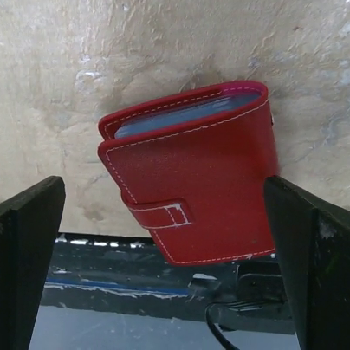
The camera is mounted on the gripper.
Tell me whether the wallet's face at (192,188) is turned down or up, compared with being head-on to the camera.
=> down
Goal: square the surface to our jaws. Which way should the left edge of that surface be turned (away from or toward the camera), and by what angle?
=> turn it 2 degrees toward the camera
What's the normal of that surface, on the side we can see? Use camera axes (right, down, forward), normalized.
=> (-0.01, 0.71, -0.71)
